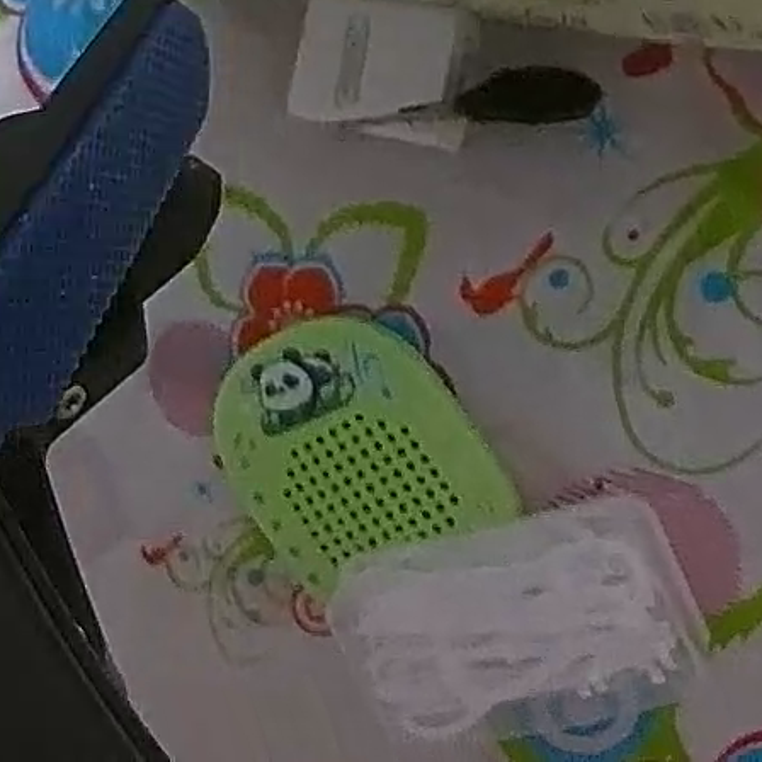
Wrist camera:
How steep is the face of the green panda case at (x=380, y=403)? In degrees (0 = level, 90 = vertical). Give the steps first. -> Normal (right, down, forward): [-0.35, 0.09, -0.93]
Up: [-0.35, 0.08, -0.93]
Result: 0 deg
